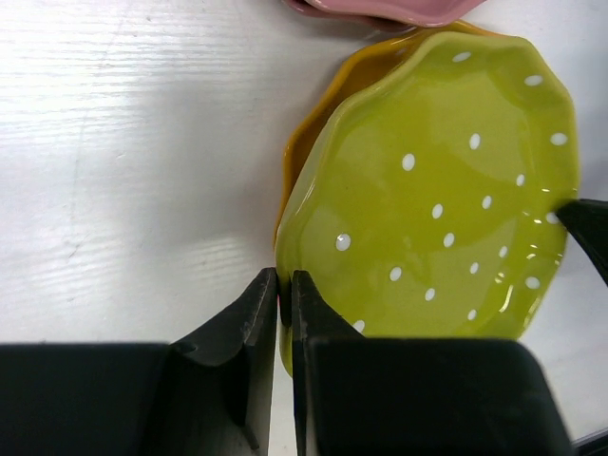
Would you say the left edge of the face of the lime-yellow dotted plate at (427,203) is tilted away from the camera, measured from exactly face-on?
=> no
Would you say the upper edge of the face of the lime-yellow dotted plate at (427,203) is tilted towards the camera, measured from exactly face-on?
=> yes
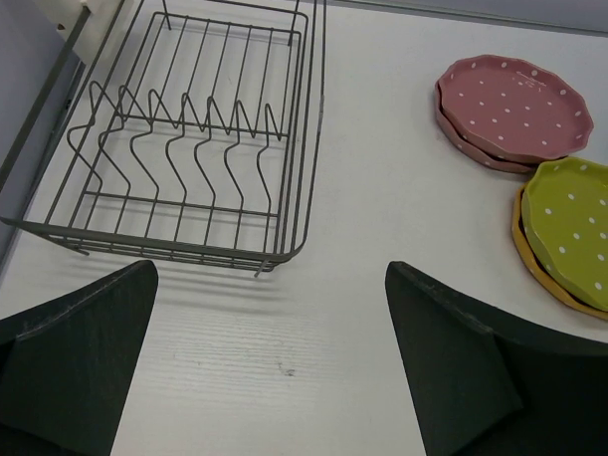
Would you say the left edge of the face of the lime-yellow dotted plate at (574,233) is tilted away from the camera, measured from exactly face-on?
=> no
